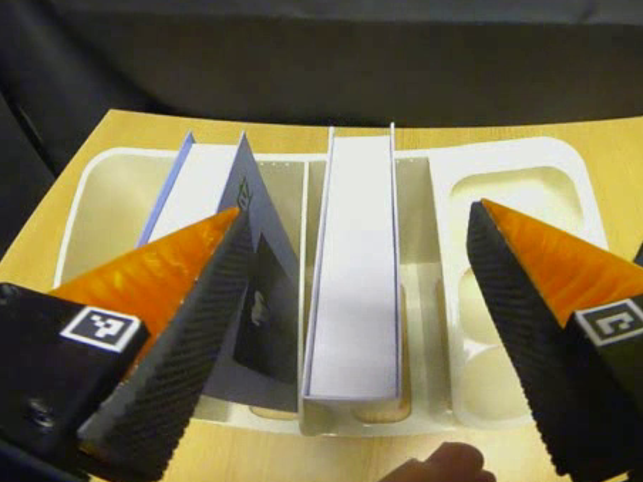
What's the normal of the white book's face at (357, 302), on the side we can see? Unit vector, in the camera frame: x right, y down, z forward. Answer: x=-0.09, y=-0.49, z=-0.87
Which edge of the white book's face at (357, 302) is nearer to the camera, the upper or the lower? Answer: Lower
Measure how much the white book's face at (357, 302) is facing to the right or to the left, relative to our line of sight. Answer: Left by 2°
